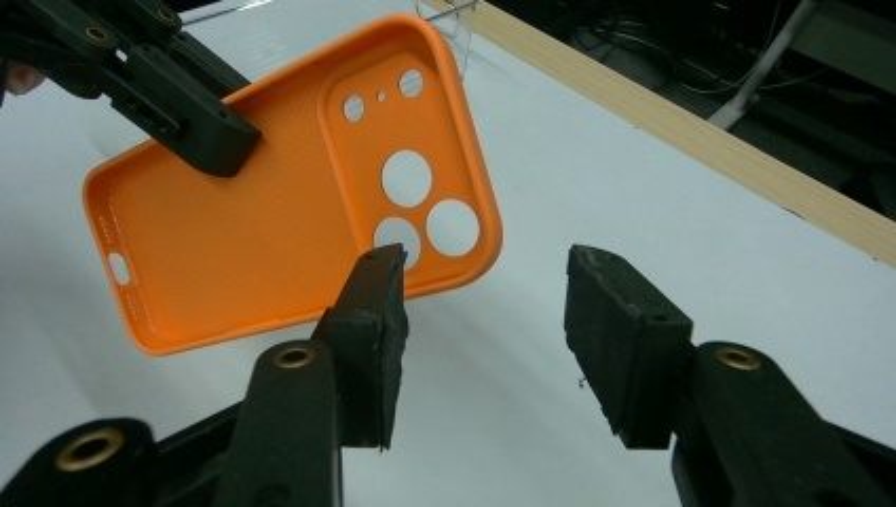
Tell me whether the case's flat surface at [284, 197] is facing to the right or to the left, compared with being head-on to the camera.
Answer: To the left.
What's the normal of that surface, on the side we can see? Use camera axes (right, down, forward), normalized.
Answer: (-0.30, 0.21, -0.93)
